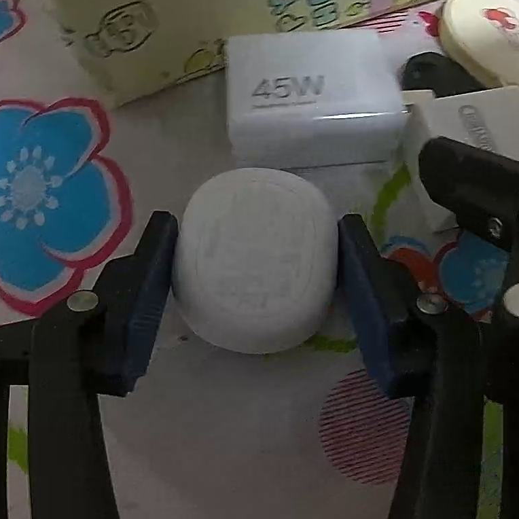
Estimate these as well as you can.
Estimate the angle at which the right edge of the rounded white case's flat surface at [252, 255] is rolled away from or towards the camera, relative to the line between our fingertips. 3 deg towards
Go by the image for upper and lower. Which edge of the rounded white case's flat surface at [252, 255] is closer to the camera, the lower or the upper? lower
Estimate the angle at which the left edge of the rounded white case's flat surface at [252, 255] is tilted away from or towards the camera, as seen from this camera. 3 deg away
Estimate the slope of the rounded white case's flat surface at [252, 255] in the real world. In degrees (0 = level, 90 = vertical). 0 deg
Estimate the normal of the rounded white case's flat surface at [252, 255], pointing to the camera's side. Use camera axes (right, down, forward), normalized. (-0.03, -0.30, -0.95)
